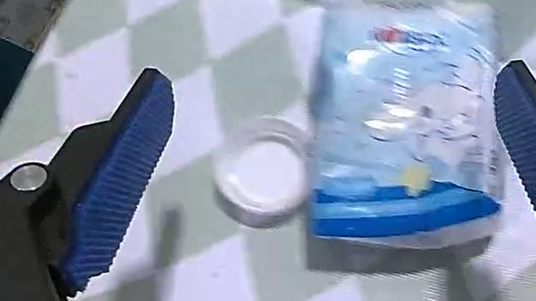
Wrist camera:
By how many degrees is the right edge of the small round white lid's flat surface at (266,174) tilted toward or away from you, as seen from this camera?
12 degrees toward me

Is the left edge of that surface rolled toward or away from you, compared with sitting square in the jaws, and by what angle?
6 degrees away from me

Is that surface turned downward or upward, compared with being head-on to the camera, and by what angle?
15 degrees upward

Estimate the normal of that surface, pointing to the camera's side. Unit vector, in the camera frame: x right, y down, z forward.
x=-0.20, y=-0.30, z=-0.93

